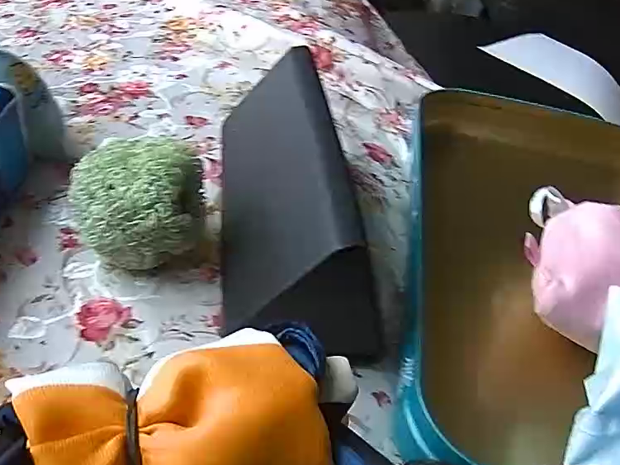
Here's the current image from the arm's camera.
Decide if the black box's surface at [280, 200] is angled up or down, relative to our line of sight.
Up
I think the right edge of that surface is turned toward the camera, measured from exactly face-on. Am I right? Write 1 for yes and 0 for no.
1
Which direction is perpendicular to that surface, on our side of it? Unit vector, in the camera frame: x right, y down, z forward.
(-0.72, -0.47, -0.51)
